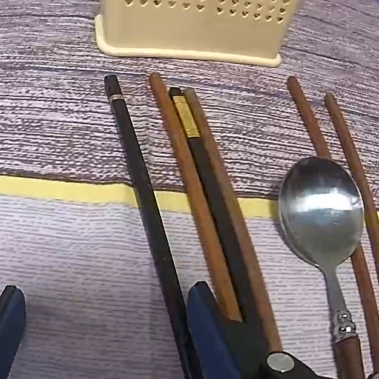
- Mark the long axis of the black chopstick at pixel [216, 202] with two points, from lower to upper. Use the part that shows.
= [251, 321] and [174, 86]
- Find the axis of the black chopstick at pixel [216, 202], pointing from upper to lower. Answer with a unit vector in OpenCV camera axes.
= [0.24, 0.80, -0.55]
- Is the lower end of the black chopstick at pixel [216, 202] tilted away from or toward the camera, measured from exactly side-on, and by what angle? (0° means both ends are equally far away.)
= 34° toward.
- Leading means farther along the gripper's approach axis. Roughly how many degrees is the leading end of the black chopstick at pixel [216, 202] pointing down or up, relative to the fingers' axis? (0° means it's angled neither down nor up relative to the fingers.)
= 39° up.
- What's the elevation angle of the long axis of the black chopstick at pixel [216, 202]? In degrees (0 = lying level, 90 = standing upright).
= 1°.
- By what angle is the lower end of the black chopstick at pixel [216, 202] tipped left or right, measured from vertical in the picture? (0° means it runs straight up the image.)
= 18° right.
